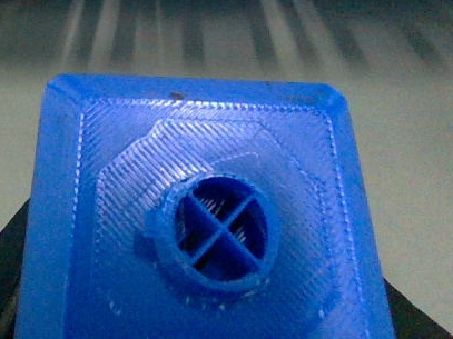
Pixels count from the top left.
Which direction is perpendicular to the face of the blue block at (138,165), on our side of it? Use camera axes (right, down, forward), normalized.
[0.22, -0.05, -0.97]
